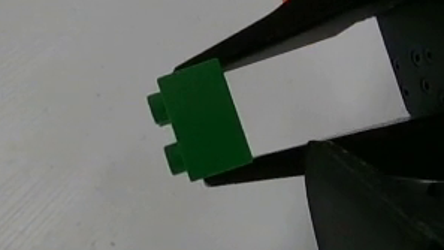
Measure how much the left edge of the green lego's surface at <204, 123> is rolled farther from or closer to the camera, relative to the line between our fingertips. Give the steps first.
Normal (right, down, forward): (0.07, -0.02, -1.00)
Line between the fingertips: (1.00, -0.01, 0.09)
Result: 1° farther.

